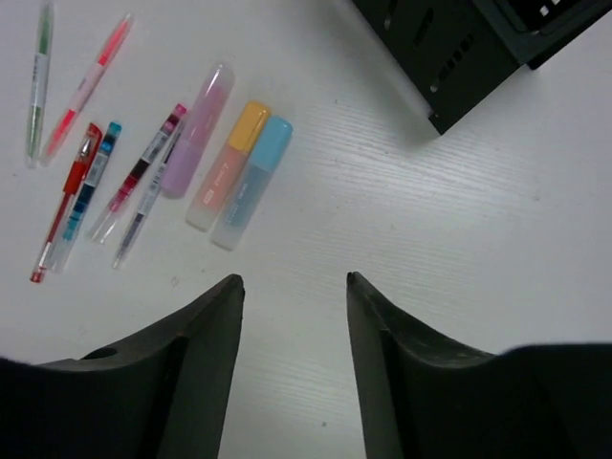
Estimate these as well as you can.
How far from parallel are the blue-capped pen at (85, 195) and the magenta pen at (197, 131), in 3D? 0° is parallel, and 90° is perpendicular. 7°
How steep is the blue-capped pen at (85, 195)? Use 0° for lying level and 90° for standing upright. 3°
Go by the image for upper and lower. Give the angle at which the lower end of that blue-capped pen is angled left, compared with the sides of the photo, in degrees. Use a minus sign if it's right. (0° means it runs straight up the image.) 23
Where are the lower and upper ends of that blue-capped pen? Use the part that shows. (53, 271) and (117, 122)
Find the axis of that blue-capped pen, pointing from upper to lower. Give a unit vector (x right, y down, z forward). x=-0.42, y=0.91, z=0.03
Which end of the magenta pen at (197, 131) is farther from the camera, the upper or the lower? The upper end
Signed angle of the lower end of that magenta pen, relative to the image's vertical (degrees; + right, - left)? -24
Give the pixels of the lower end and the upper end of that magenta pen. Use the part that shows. (168, 196) and (227, 65)
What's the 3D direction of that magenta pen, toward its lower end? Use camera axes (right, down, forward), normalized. x=-0.38, y=0.92, z=-0.08
